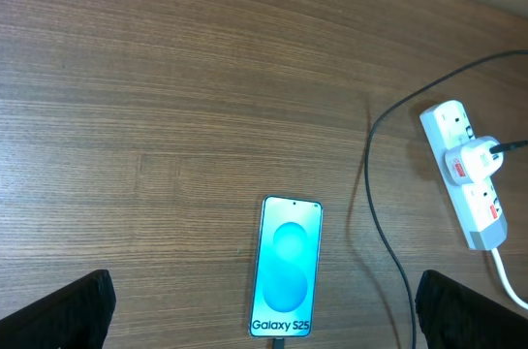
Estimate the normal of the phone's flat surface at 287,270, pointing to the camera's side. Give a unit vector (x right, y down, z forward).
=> x=0.29, y=-0.10, z=-0.95
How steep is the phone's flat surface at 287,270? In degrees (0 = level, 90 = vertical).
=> 2 deg
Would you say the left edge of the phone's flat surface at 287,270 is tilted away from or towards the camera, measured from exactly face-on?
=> towards
